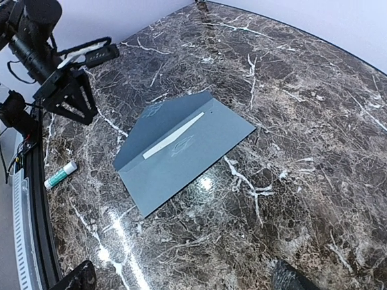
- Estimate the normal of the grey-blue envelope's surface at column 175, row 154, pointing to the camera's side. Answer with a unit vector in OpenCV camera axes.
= [-0.28, -0.57, -0.77]
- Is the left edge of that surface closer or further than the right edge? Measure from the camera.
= further
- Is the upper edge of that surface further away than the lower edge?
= yes
